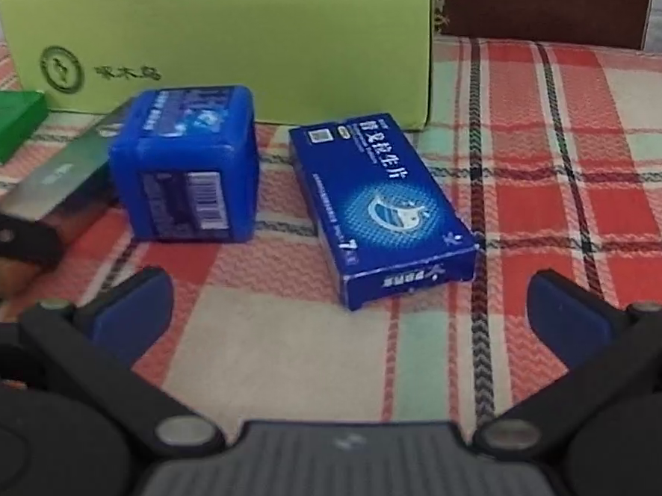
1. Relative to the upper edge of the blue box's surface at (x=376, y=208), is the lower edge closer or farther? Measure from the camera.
Closer.
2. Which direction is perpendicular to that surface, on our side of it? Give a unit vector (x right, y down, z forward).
(-0.04, -0.71, -0.70)
